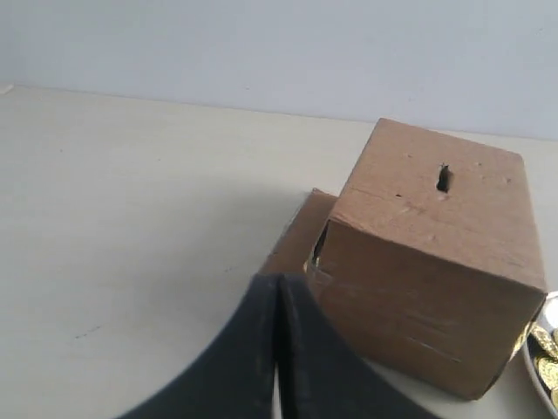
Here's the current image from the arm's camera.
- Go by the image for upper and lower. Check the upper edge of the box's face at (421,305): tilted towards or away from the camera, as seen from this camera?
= towards
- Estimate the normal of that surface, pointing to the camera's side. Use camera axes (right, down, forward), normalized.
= (-0.34, 0.48, -0.81)
